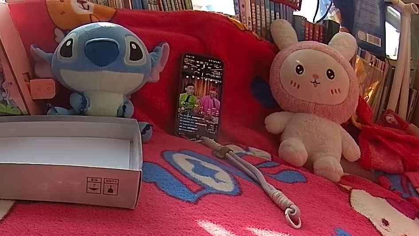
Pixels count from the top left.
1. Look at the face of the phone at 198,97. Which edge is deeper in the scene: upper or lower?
Upper.
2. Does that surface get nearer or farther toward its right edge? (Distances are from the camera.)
Farther.
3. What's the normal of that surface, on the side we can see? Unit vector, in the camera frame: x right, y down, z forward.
(0.20, -0.18, -0.96)
